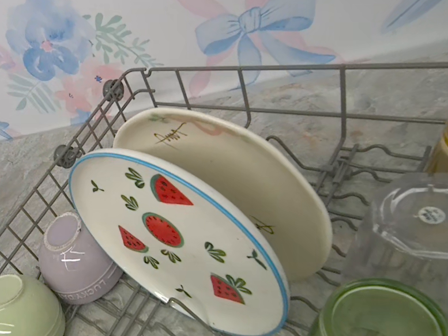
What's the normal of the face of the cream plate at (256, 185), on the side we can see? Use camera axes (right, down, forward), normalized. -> (-0.56, 0.59, -0.58)
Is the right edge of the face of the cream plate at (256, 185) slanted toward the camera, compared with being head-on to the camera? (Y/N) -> Y
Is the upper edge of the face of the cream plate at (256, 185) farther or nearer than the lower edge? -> Nearer.
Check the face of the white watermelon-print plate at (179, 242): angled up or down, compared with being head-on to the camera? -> Down.
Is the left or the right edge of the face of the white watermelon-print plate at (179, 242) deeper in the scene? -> Left.
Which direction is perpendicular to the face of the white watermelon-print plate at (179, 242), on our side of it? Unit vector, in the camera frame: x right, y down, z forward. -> (-0.46, 0.64, -0.61)
